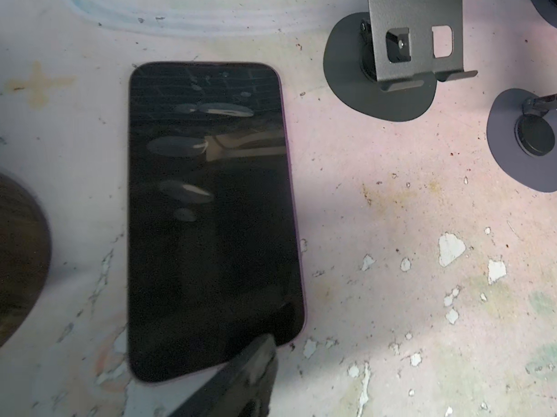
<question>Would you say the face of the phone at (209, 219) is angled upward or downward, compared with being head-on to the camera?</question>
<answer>Upward</answer>
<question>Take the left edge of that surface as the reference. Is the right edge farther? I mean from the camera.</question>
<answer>No</answer>
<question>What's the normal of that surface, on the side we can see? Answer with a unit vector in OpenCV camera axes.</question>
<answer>(-0.07, -0.19, -0.98)</answer>
